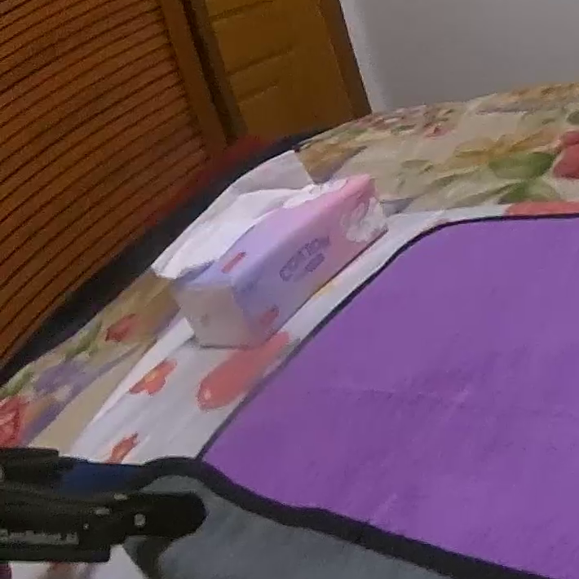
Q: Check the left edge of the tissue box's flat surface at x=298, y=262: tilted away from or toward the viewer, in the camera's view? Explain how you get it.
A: Normal (right, down, forward): [0.63, 0.01, -0.77]
Result: Toward
